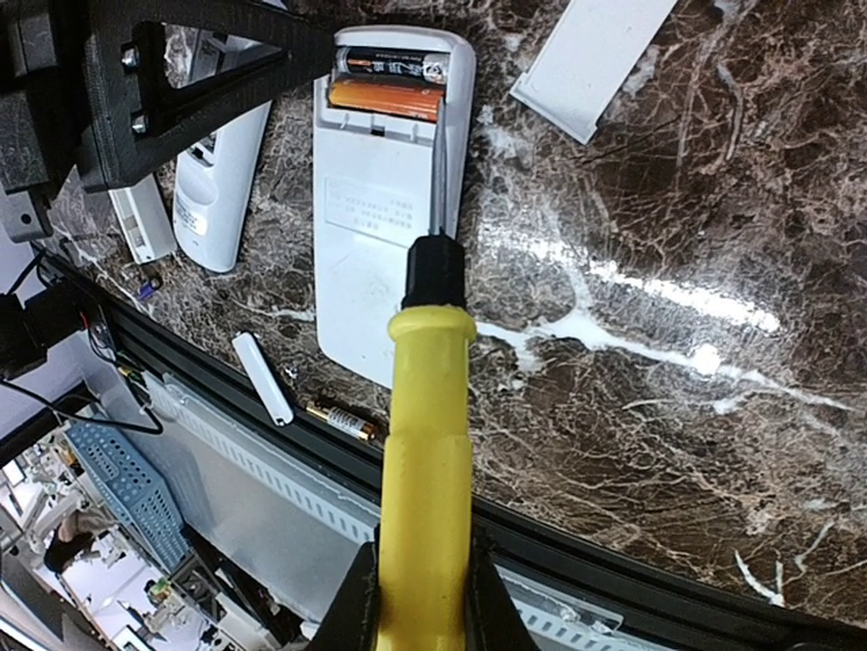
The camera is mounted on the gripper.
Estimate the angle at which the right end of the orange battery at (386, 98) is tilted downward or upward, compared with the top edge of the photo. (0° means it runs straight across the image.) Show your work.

Ends: right (442, 107); left (329, 91)
Result: down by 8°

